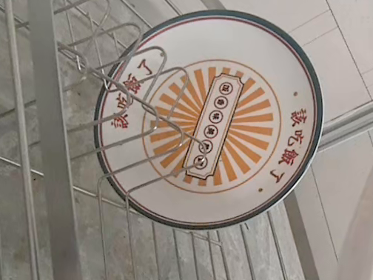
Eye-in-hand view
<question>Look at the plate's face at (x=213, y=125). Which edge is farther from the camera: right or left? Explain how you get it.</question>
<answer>Normal (right, down, forward): x=-0.23, y=-0.44, z=-0.87
Result: Left.</answer>
